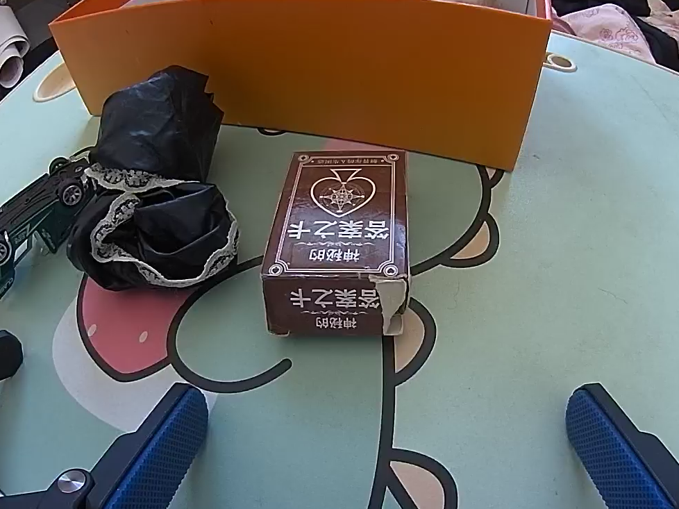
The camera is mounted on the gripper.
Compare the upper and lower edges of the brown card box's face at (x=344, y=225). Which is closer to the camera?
The lower edge.

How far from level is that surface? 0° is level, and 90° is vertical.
4 deg.

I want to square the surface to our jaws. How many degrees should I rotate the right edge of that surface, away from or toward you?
Turn it away from me by 1 deg.

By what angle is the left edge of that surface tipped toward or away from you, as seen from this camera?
Away from me by 6 deg.

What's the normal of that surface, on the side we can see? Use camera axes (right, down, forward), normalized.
x=-0.09, y=-0.64, z=-0.76

